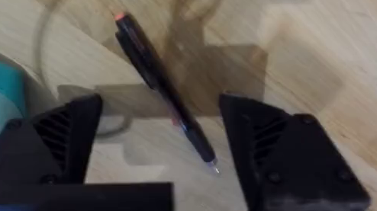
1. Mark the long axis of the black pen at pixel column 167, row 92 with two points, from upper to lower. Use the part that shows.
column 115, row 16 and column 220, row 171
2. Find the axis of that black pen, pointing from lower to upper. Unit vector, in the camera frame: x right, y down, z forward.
(-0.48, -0.75, -0.45)
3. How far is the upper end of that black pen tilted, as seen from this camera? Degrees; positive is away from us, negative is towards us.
-25
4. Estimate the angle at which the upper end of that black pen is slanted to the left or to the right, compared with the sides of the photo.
To the left by 34°
